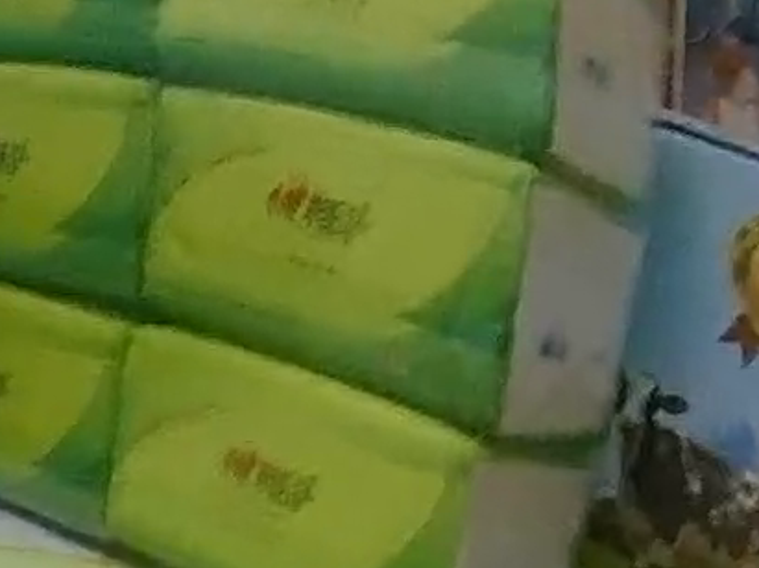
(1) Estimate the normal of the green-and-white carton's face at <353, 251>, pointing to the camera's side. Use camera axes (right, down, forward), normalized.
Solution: [-0.48, -0.06, -0.87]
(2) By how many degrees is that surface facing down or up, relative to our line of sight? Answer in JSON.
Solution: {"direction": "up", "degrees": 5}
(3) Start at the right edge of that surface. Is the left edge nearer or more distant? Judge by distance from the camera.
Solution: more distant
